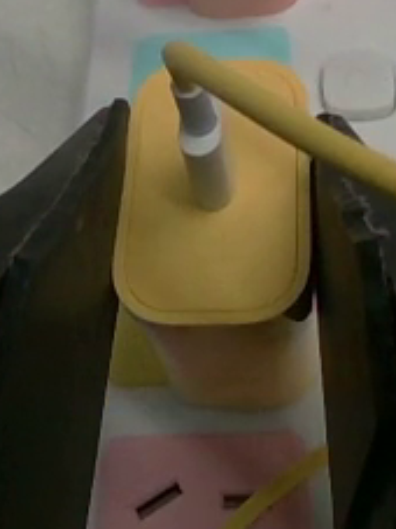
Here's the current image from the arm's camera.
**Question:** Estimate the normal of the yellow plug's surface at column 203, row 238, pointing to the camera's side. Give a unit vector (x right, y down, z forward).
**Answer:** [-0.13, -0.39, -0.91]

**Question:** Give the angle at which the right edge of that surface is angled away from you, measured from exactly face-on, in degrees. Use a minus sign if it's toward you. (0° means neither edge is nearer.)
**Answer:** -8

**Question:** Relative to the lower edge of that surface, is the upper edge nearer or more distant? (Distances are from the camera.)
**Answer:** More distant

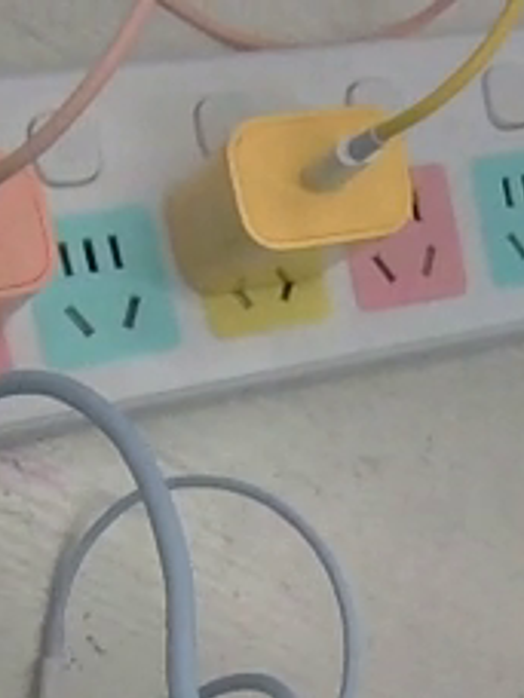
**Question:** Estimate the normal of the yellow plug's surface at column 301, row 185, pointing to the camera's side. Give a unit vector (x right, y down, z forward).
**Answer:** [0.38, -0.13, -0.92]

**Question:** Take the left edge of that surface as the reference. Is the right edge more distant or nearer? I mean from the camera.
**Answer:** More distant

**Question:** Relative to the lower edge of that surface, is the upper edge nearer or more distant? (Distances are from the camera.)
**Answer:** More distant

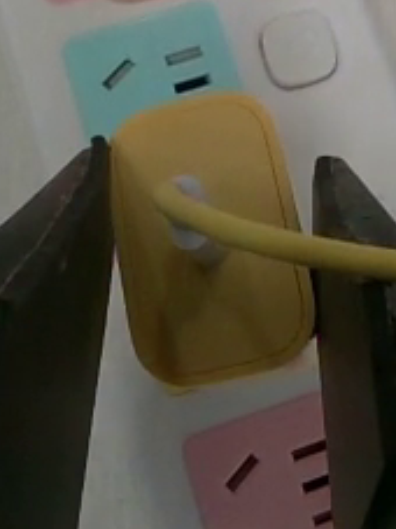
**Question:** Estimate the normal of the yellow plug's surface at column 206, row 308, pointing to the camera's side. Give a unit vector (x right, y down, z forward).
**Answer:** [-0.19, -0.04, -0.98]

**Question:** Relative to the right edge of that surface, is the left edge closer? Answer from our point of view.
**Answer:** No

